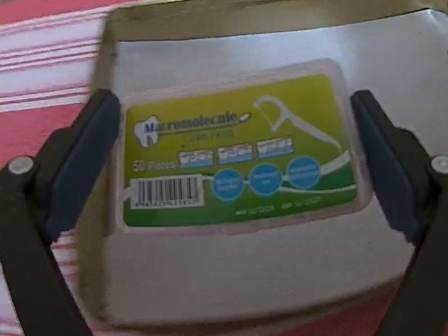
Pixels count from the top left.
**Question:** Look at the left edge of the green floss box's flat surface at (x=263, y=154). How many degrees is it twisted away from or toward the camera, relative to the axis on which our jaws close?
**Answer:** 5 degrees away.

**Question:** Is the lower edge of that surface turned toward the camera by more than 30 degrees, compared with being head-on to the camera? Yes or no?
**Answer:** No.

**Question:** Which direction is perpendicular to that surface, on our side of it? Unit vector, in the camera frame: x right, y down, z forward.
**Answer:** x=-0.09, y=-0.25, z=-0.96

